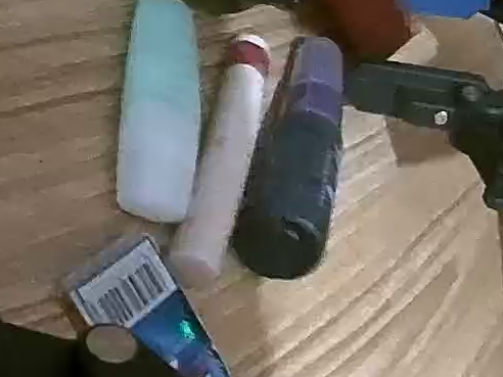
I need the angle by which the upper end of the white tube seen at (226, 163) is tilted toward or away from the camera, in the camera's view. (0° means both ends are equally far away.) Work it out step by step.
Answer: Ends: upper (250, 34); lower (188, 288)
Axis, lower to upper (right, down, forward): x=0.16, y=-0.78, z=0.60
Result: 41 deg away from the camera
